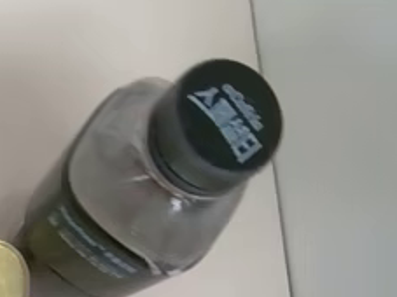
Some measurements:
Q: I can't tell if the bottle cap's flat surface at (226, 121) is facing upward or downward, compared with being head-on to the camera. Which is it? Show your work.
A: Normal (right, down, forward): (0.45, -0.34, -0.82)
Result: Up.
